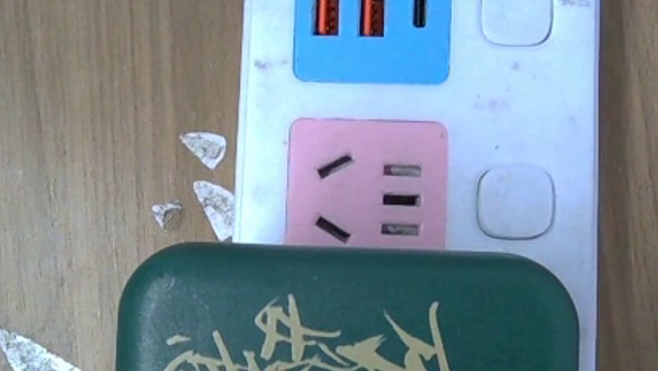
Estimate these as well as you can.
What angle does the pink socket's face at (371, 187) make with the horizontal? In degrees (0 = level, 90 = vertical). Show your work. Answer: Normal (right, down, forward): x=-0.05, y=-0.16, z=-0.99
Up: x=-0.04, y=-0.17, z=-0.98
Result: 0°
